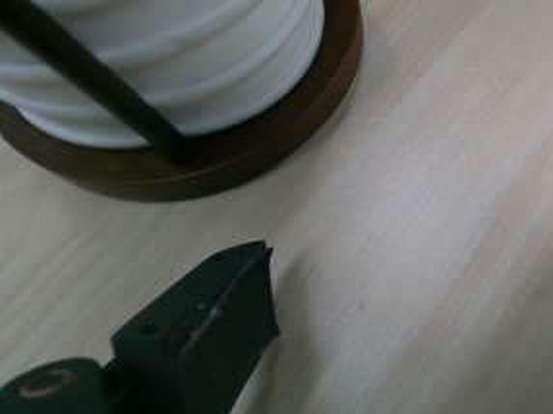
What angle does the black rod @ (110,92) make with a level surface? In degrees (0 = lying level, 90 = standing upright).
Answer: 85°
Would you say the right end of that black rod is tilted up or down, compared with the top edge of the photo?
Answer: down
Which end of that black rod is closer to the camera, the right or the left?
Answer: left
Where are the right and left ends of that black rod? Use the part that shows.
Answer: (190,159) and (0,1)
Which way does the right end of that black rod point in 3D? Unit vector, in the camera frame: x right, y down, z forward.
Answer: (0.33, 0.34, 0.88)
